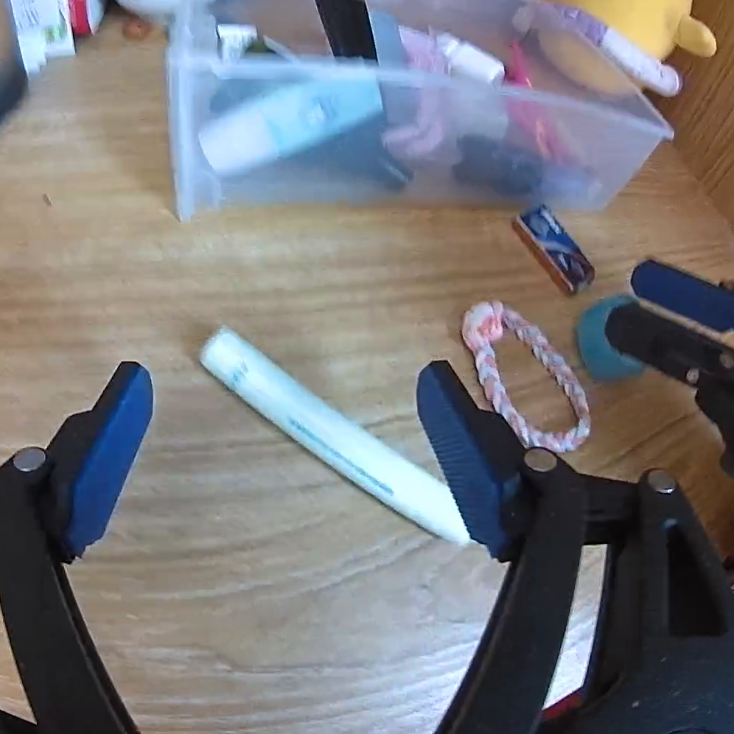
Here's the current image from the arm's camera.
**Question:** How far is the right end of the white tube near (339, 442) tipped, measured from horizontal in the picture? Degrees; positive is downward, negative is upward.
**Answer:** 36

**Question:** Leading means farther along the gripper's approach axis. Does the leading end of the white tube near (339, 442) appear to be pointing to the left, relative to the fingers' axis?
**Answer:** Yes.

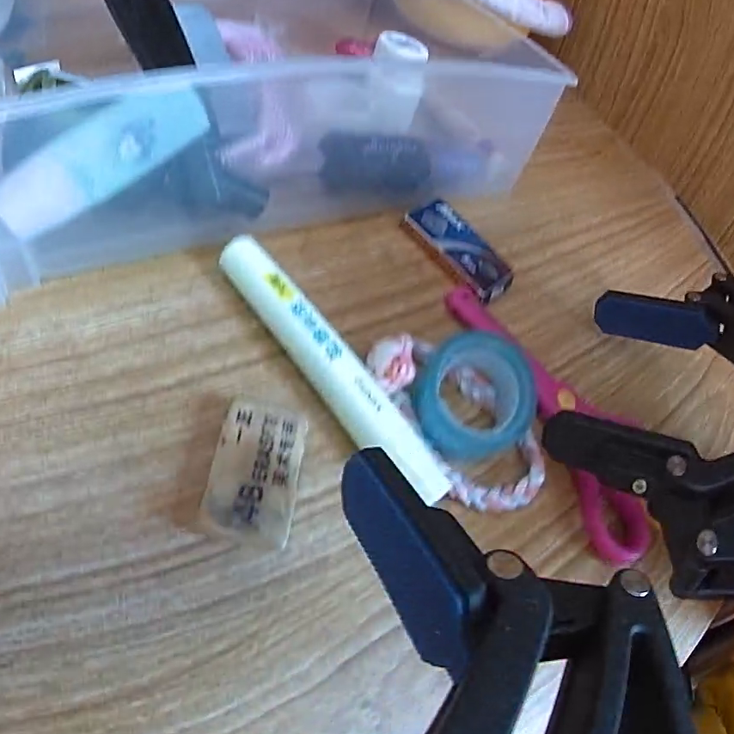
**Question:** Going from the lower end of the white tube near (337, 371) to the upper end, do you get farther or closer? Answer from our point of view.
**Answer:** Farther.

